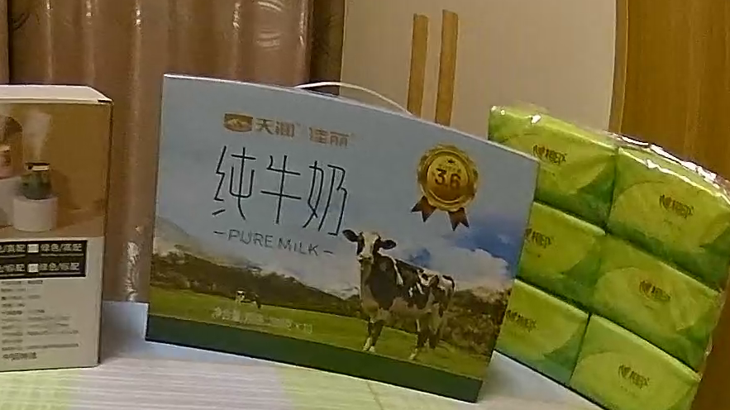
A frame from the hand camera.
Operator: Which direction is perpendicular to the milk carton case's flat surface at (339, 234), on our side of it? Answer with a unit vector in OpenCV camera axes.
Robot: [0.19, 0.15, -0.97]
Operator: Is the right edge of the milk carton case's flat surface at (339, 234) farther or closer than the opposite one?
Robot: farther
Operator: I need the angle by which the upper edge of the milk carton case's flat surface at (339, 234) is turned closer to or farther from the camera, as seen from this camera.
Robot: 11 degrees closer
